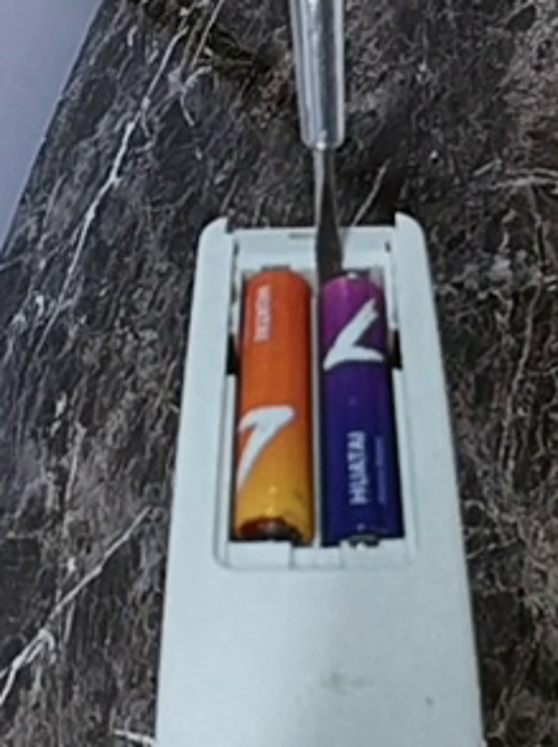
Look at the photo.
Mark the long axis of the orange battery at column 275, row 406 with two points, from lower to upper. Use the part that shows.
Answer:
column 271, row 541 and column 278, row 271
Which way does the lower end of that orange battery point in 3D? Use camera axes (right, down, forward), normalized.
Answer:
[-0.02, 0.77, -0.64]
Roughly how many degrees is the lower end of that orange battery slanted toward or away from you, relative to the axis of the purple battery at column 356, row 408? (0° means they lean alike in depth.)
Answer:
0°
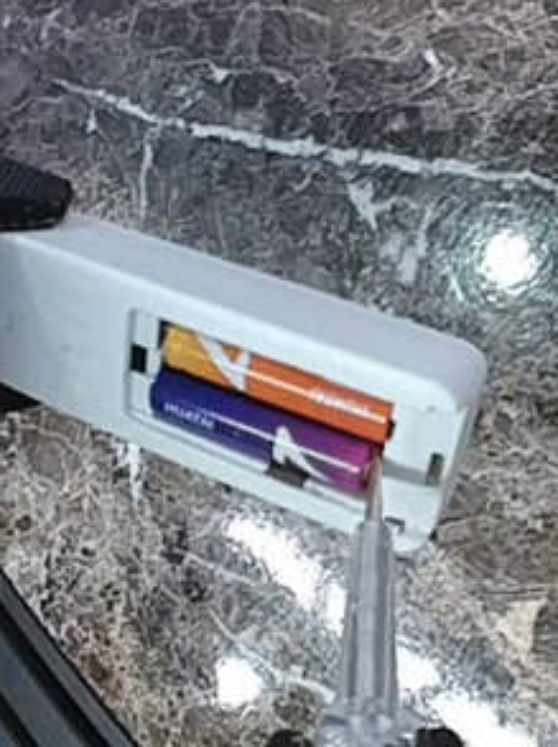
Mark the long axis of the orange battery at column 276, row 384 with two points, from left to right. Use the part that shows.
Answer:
column 161, row 341 and column 391, row 426
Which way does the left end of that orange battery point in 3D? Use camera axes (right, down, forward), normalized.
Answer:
[-0.88, -0.32, 0.34]
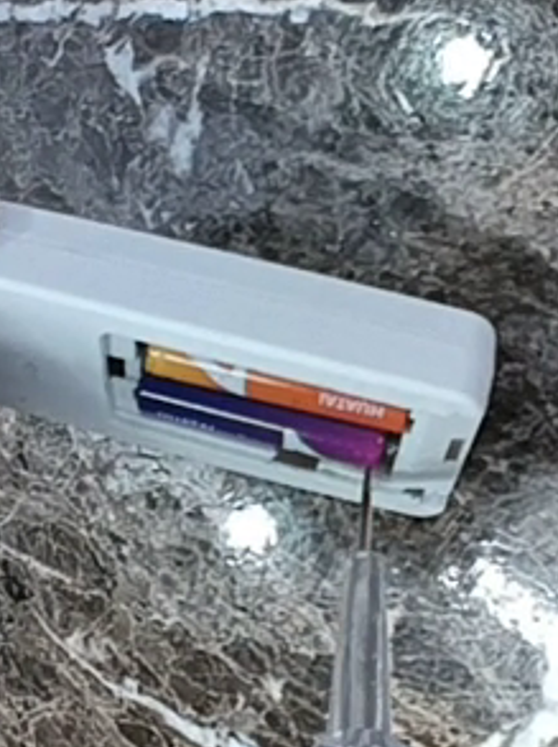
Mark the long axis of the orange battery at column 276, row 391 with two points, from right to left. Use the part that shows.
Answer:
column 409, row 423 and column 144, row 358
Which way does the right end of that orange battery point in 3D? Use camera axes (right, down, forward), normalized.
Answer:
[0.97, 0.23, -0.09]
